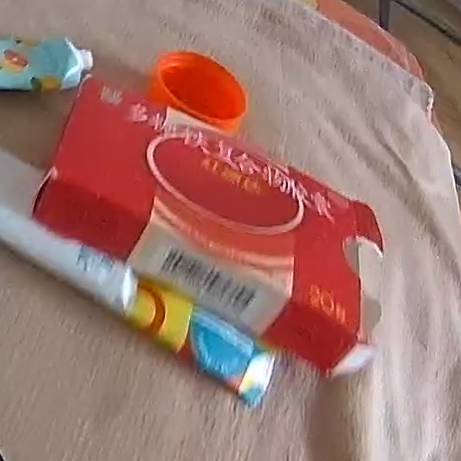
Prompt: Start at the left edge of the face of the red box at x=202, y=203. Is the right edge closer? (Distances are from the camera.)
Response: No

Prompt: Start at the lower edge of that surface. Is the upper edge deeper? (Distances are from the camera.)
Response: Yes

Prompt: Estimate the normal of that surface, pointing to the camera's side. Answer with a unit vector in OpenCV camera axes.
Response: (0.49, -0.63, -0.61)

